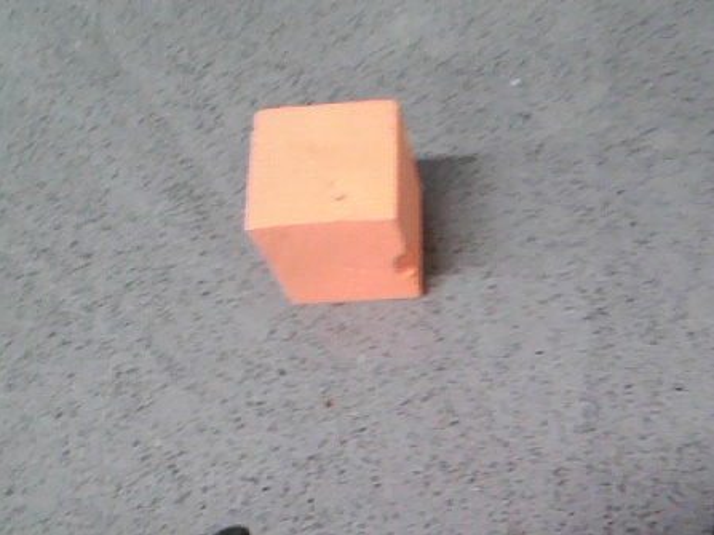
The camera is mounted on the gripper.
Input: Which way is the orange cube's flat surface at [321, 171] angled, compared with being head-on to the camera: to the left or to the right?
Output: Left.
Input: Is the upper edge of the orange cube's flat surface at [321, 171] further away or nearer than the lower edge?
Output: Further away.
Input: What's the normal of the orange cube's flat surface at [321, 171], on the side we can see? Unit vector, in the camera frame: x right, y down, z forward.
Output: x=-0.22, y=-0.52, z=-0.83
